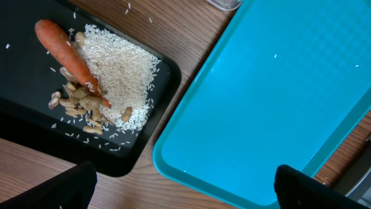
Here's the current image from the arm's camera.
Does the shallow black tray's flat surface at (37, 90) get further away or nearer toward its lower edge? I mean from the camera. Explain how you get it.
Normal (right, down, forward): (0.13, 0.29, -0.95)
Result: Further away.
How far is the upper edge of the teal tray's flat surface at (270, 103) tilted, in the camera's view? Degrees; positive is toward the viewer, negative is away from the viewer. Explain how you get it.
Normal (right, down, forward): (0.15, 0.29, -0.95)
Result: 20
